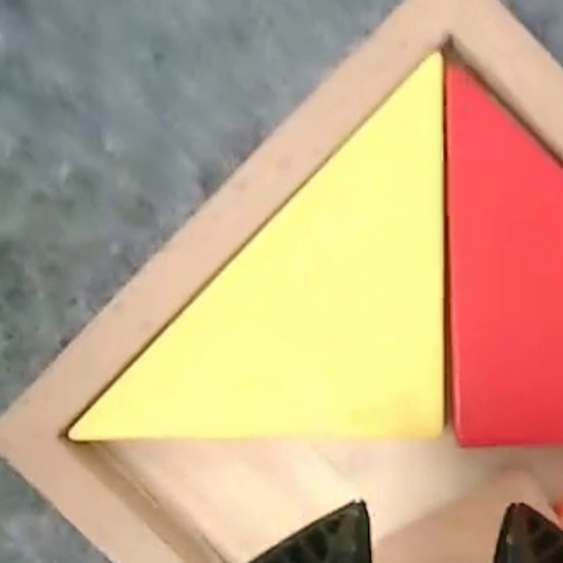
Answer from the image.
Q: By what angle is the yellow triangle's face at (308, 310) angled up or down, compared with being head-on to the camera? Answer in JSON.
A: {"direction": "up", "degrees": 3}
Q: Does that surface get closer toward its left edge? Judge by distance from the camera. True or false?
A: false
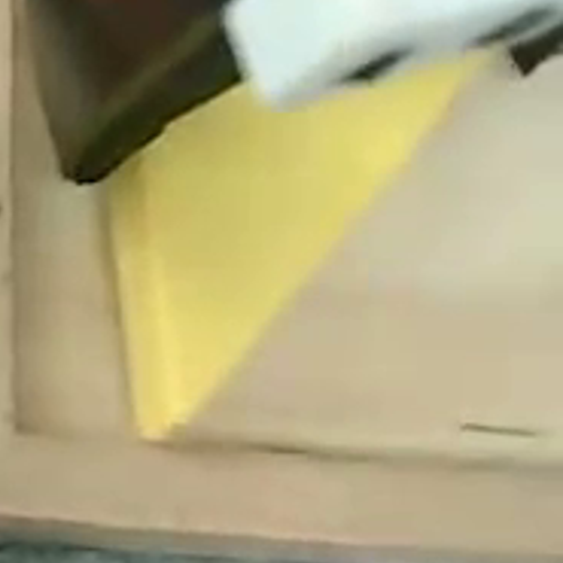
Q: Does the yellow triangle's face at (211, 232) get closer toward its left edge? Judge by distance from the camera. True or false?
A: false
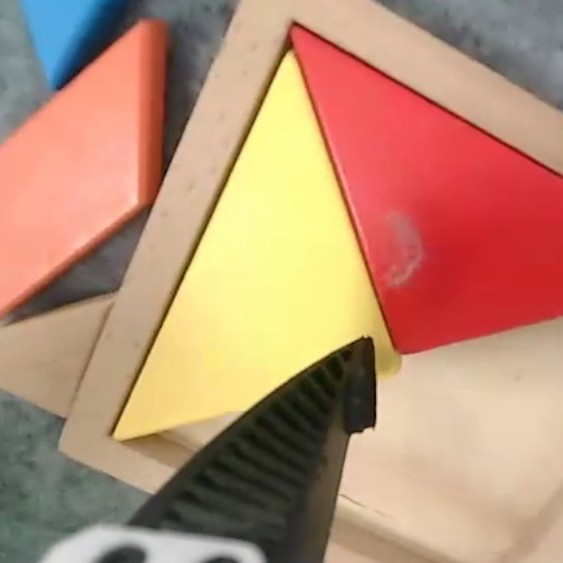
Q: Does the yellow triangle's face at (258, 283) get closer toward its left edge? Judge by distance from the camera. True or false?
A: false
